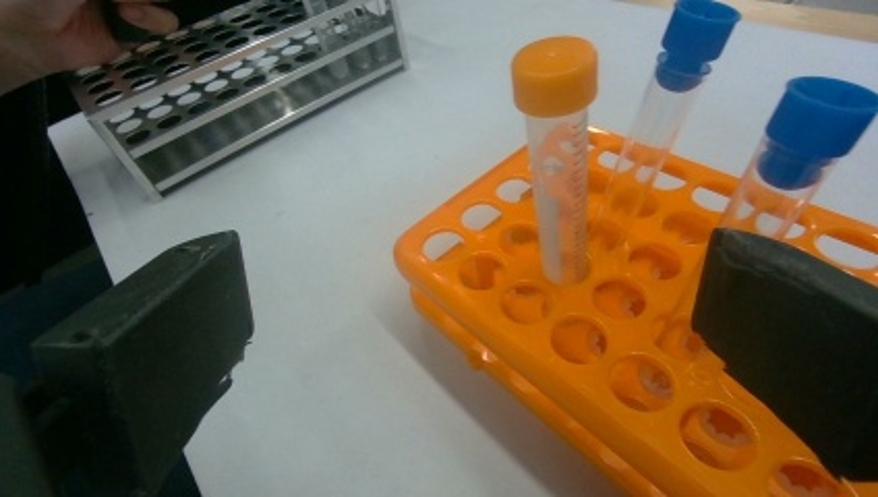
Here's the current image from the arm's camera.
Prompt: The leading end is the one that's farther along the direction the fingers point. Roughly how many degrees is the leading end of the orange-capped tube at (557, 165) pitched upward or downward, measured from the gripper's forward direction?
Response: 58° downward

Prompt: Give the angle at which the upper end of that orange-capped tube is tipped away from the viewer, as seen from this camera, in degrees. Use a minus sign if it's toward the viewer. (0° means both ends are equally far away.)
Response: -44

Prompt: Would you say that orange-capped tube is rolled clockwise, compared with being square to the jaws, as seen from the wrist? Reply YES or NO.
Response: NO

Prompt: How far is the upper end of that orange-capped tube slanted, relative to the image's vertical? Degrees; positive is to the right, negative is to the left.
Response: -4

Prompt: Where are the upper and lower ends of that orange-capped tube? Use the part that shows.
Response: (548, 38) and (566, 282)

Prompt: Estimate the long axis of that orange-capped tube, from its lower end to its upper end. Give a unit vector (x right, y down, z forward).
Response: (-0.25, -0.62, -0.74)

